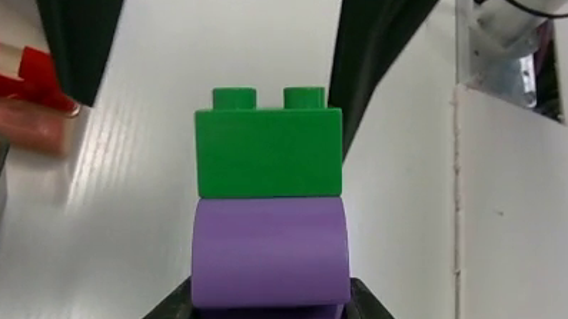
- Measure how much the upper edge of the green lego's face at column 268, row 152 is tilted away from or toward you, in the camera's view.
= 2° toward
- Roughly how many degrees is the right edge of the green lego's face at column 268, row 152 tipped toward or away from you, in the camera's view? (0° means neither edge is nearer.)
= 0°
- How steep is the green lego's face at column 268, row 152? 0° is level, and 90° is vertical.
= 35°
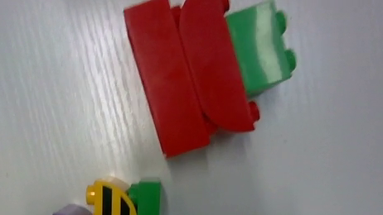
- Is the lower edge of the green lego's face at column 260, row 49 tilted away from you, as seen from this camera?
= no
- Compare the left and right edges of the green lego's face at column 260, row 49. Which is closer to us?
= left
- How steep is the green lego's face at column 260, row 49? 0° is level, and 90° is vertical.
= 1°
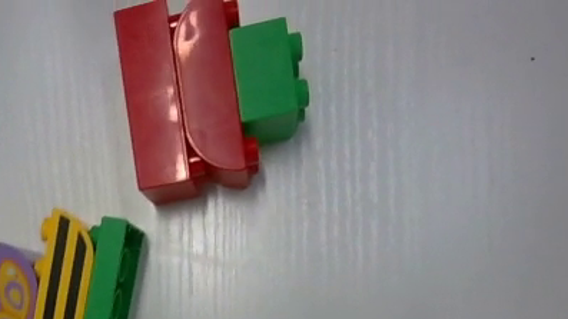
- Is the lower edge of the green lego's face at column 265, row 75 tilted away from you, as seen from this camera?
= no
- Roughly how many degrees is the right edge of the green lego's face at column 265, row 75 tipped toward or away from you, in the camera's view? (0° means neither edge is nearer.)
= 0°
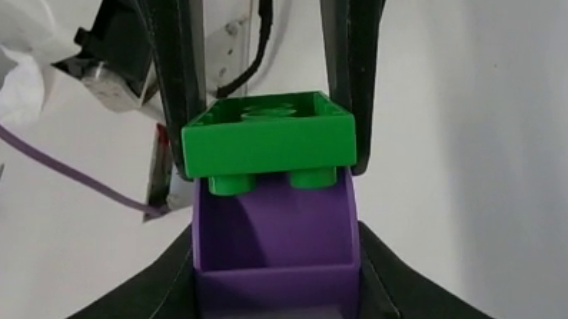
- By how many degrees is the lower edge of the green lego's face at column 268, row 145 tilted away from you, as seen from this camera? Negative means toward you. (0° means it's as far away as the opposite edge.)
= 19
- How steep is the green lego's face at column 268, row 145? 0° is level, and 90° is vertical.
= 59°
